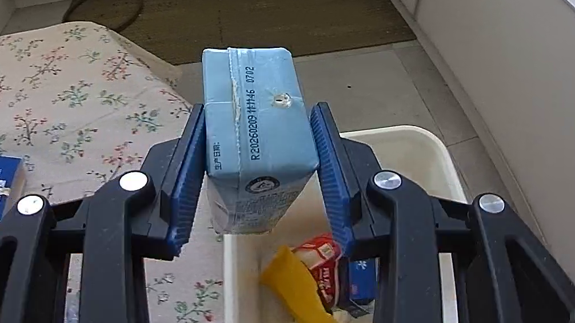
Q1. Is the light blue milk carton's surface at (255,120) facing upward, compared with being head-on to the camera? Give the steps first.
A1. Normal (right, down, forward): x=0.17, y=-0.38, z=-0.91
Result: yes

